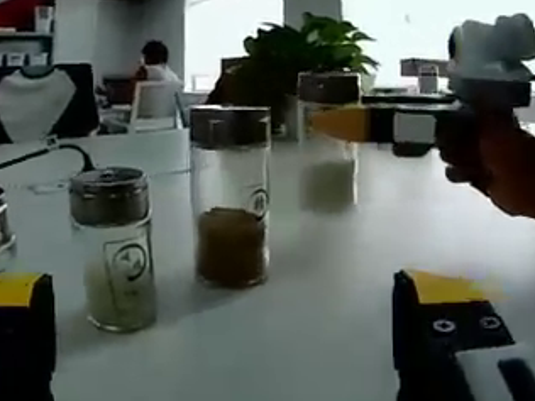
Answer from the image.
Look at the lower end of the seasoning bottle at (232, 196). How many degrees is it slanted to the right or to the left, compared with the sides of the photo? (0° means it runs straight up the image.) 1 deg to the right
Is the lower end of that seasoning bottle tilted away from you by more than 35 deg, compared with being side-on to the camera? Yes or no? no
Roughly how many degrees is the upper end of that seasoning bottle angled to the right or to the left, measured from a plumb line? 0 deg
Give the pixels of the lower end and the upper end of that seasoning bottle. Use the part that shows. (233, 287) and (231, 105)
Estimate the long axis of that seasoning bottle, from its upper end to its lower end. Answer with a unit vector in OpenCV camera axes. x=-0.01, y=0.95, z=0.31
